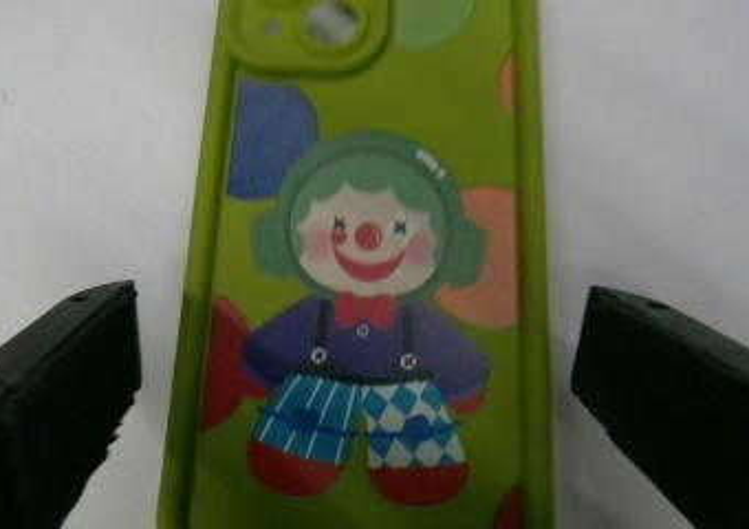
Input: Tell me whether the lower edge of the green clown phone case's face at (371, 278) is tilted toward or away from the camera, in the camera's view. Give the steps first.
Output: Normal (right, down, forward): [0.07, -0.18, -0.98]
Result: toward
